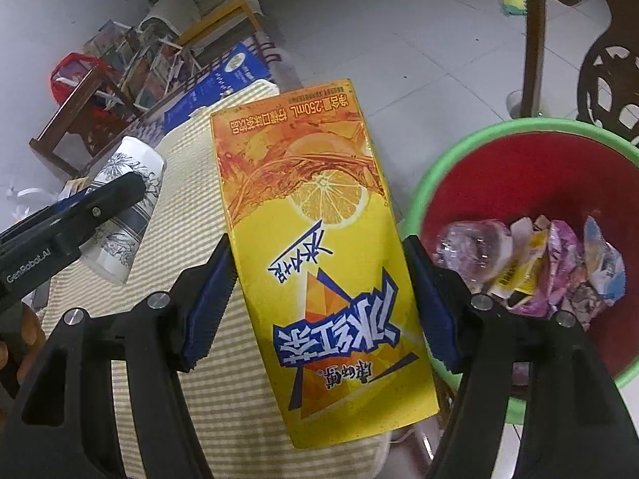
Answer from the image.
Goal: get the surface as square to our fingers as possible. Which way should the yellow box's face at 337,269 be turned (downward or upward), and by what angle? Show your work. Normal (right, down, forward): (0.00, -0.07, -1.00)
Fingers: (0.00, -0.48, 0.88)
Result: Turn it down by 33 deg.
